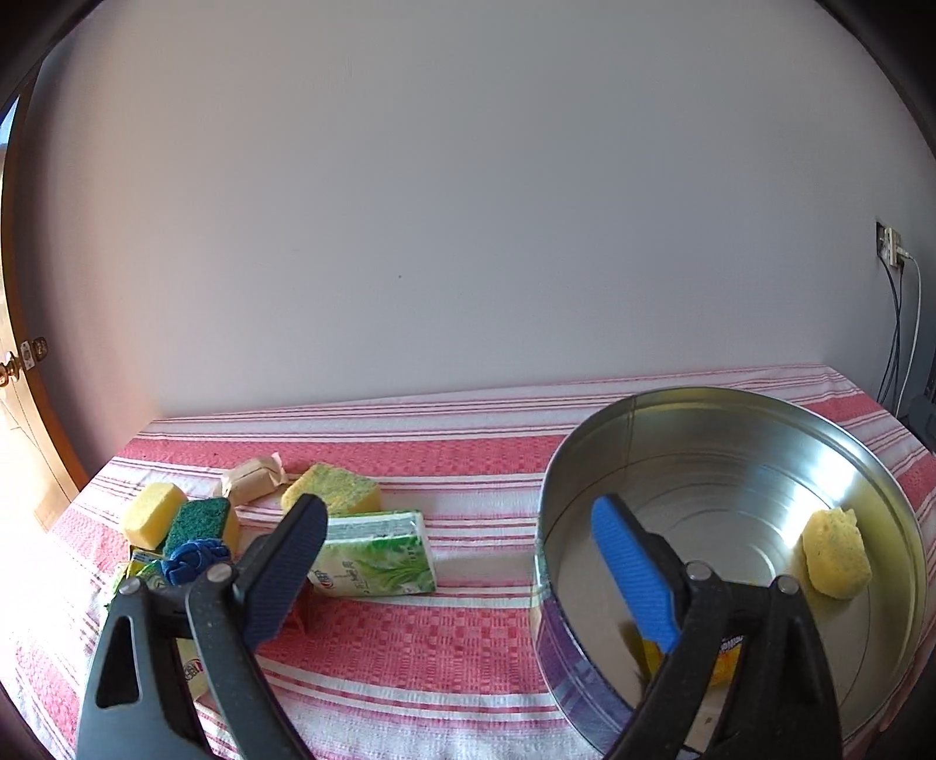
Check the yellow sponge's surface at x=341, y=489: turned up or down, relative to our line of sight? Up
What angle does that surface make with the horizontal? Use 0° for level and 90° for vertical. 2°
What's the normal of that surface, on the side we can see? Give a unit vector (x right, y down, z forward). (-0.06, -0.92, -0.40)
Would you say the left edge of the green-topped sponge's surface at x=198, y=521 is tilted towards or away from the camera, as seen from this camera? Away from the camera
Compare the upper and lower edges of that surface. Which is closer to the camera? The lower edge
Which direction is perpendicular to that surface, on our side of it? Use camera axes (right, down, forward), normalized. (-0.11, -0.91, -0.40)
